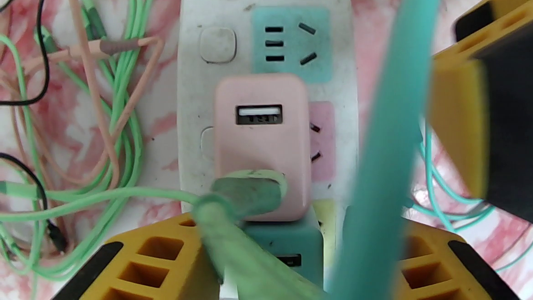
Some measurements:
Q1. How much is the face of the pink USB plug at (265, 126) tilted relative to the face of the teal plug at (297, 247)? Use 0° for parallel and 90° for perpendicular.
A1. 8 degrees

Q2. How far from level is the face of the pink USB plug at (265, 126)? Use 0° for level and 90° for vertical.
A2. 6 degrees

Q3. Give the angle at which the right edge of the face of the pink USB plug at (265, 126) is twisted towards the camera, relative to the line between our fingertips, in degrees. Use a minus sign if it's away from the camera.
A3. 4

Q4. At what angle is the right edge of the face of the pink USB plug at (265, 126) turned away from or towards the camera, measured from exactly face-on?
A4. towards the camera by 4 degrees

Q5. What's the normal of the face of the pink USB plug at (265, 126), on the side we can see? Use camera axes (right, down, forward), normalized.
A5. [-0.07, 0.07, -1.00]

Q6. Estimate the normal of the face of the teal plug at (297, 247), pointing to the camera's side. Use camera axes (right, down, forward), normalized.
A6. [-0.03, 0.19, -0.98]

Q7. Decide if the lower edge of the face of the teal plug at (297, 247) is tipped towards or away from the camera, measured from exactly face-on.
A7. away from the camera

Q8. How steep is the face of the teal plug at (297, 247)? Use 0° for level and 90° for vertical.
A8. 7 degrees

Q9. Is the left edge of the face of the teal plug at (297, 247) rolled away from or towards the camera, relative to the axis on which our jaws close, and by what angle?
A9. away from the camera by 1 degree

